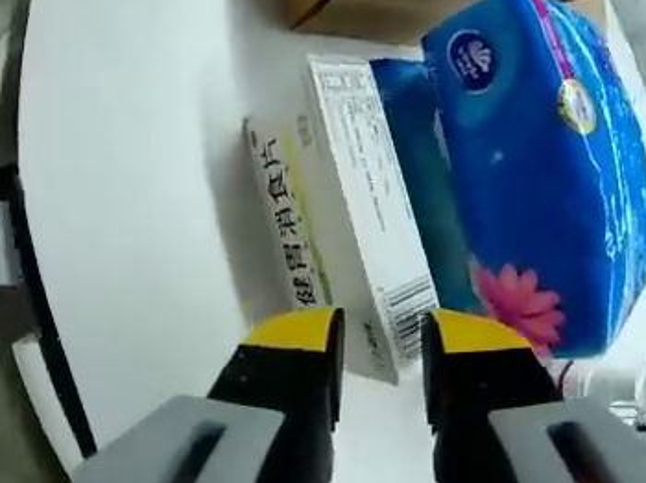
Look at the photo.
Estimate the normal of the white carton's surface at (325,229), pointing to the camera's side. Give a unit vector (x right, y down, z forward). x=-0.81, y=0.25, z=-0.53
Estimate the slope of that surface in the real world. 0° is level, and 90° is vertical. 88°
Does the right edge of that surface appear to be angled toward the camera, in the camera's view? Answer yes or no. yes
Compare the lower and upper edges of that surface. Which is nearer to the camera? upper
